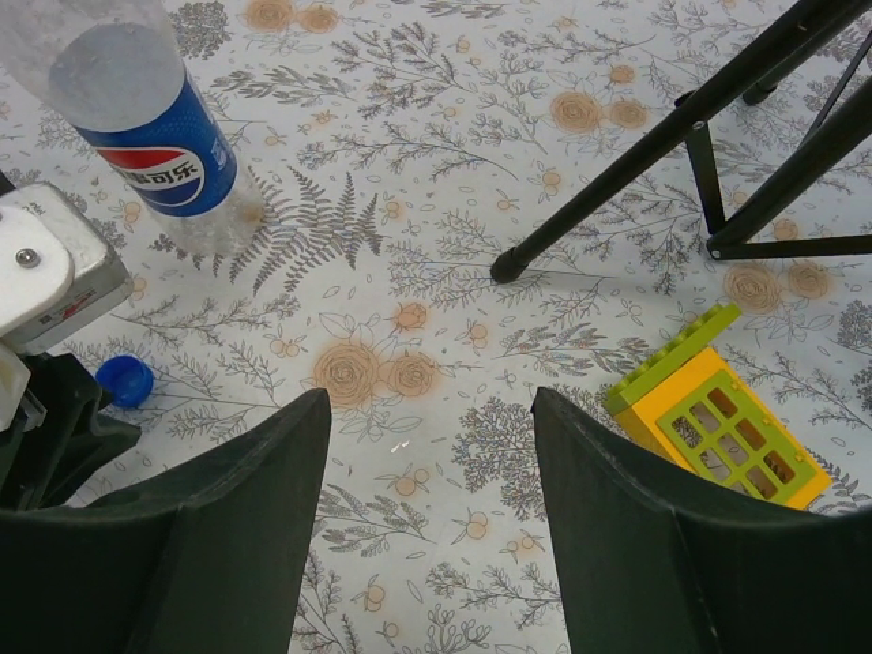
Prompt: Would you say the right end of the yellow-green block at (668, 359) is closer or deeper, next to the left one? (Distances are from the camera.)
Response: deeper

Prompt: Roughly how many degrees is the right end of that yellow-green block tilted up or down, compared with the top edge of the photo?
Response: 39 degrees up

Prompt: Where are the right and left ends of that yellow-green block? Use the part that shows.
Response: (735, 304) and (607, 409)

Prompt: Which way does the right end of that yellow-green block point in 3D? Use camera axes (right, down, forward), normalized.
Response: x=0.80, y=-0.56, z=0.22

